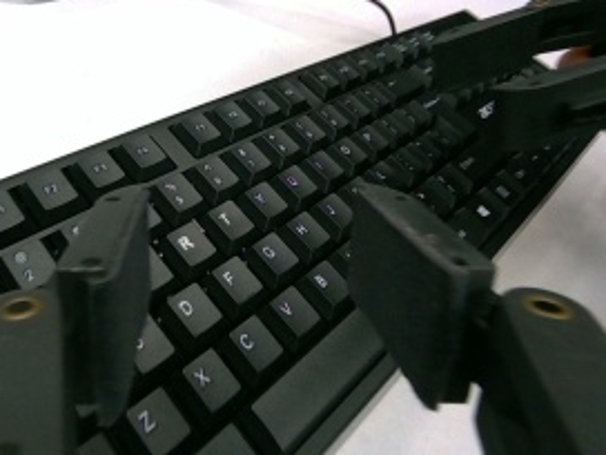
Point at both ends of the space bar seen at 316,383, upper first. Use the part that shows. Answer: 372,323 and 256,444
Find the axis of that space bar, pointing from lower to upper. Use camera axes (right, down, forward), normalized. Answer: [0.60, -0.43, 0.68]
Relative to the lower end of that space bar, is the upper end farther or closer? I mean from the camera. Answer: Farther
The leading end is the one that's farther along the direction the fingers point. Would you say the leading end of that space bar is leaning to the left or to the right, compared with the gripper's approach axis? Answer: To the right
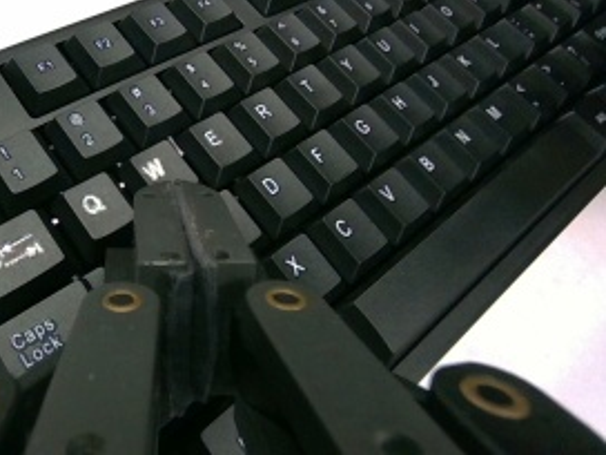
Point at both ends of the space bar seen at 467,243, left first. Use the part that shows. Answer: 365,342 and 592,125
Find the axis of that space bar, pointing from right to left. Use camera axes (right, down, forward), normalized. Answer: [-0.63, 0.49, -0.61]
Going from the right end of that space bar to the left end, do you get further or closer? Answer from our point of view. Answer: Closer
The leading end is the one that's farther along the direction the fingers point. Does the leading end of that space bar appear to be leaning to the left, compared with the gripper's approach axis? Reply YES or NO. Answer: NO
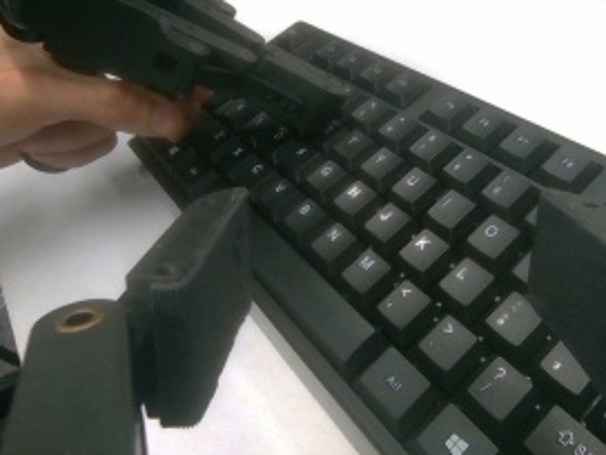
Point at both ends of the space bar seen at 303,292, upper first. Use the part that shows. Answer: 243,225 and 365,360
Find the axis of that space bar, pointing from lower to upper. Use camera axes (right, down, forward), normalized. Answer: [-0.55, -0.52, 0.66]
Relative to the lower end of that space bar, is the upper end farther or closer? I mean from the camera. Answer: Farther
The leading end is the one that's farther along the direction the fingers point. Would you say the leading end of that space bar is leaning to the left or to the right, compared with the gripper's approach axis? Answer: To the left
